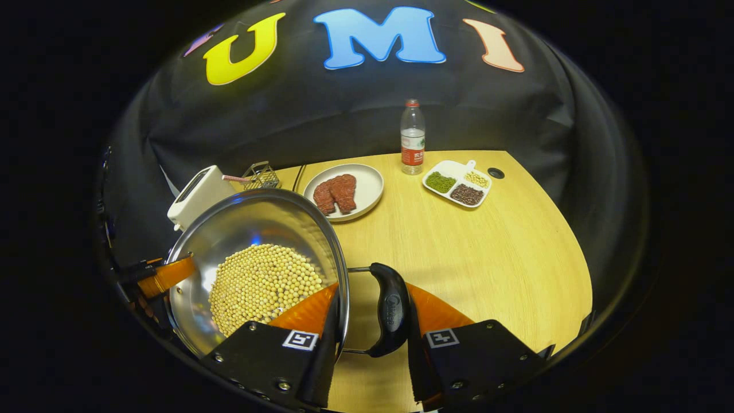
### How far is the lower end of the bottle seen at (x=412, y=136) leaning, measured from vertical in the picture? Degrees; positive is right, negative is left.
1

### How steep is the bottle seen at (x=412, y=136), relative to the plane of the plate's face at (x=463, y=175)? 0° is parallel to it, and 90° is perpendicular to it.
76°.

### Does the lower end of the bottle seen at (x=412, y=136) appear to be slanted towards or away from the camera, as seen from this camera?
Away from the camera.

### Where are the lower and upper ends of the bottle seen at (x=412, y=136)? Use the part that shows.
(x=412, y=174) and (x=411, y=98)

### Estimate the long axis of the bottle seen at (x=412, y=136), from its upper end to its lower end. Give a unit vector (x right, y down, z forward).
[0.10, 0.80, 0.60]

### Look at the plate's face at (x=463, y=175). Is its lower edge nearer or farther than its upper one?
Nearer.

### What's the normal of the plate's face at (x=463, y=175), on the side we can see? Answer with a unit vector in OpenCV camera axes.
[-0.20, -0.63, -0.75]

